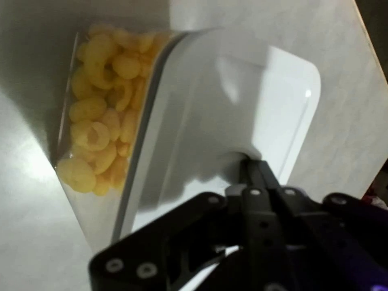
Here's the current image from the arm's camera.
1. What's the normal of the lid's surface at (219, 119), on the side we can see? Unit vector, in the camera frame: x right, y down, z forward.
[0.45, 0.40, -0.80]
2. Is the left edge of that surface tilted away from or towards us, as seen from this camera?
towards
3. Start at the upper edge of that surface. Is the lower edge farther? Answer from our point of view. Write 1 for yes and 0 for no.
1
